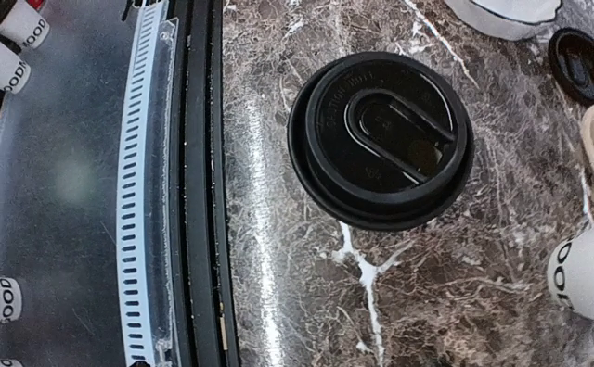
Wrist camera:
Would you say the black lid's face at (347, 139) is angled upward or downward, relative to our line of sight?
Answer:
Upward
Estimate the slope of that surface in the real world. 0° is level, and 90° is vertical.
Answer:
5°
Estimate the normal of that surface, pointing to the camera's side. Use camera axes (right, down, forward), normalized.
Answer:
x=-0.14, y=-0.20, z=-0.97
